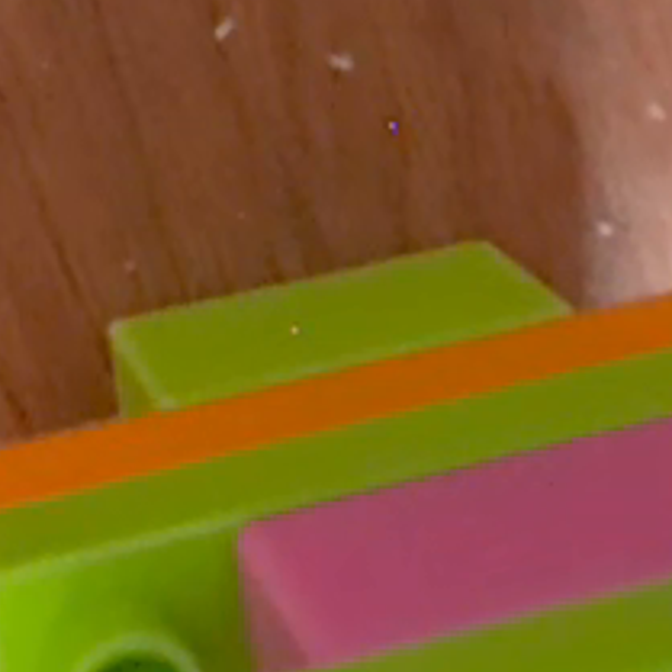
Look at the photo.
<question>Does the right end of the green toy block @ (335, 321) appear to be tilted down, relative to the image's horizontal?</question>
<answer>nope</answer>
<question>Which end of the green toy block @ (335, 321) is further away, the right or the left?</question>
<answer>the right end</answer>
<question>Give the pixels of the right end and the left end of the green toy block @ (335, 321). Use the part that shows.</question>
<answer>(559, 270) and (113, 371)</answer>
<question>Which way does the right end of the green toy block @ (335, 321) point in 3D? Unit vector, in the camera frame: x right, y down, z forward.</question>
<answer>x=0.94, y=-0.20, z=0.26</answer>
